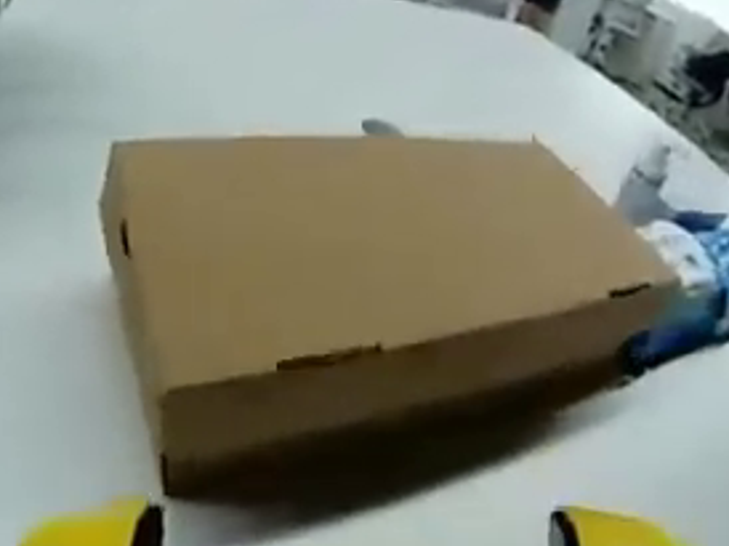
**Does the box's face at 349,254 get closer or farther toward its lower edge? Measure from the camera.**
Closer

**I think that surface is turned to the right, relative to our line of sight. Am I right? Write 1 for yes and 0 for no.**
1

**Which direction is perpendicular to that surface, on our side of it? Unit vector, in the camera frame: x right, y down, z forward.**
(0.24, -0.70, -0.67)

